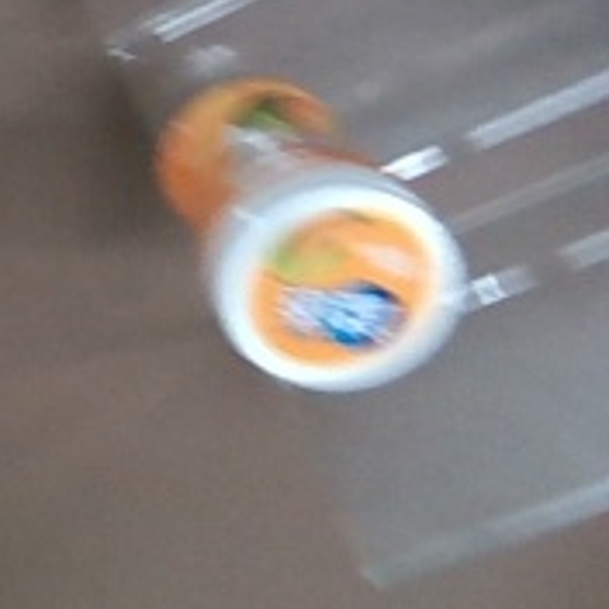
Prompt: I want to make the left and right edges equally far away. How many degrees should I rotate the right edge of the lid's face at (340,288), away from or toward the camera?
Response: Turn it toward the camera by 22 degrees

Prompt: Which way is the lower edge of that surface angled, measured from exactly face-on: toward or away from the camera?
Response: Away

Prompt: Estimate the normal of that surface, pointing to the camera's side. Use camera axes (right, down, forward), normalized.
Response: x=0.31, y=0.46, z=-0.83

